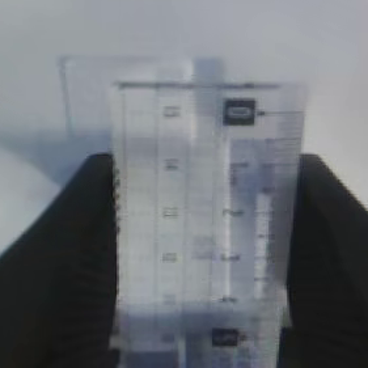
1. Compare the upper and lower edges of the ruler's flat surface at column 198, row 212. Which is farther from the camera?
The lower edge
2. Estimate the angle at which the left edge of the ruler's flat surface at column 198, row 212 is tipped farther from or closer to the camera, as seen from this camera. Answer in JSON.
{"direction": "closer", "degrees": 2}
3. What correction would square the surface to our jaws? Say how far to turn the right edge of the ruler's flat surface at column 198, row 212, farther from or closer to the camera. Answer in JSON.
{"turn": "closer", "degrees": 2}
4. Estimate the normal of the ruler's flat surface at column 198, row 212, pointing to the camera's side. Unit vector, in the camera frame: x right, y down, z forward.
x=0.02, y=0.52, z=-0.86
